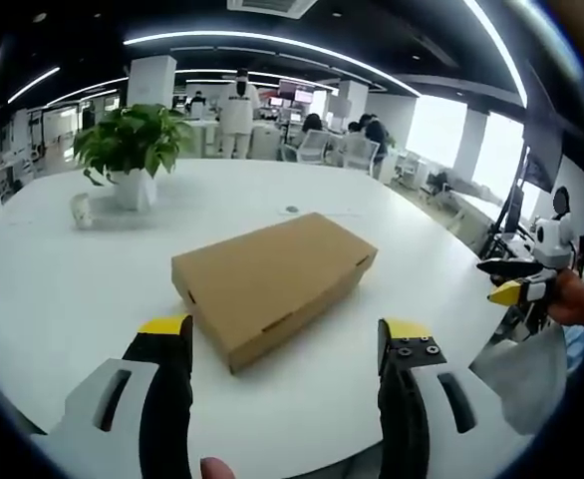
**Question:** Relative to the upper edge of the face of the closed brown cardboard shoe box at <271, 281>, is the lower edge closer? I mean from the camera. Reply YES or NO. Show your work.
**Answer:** Normal (right, down, forward): x=0.17, y=-0.81, z=-0.56
Result: YES

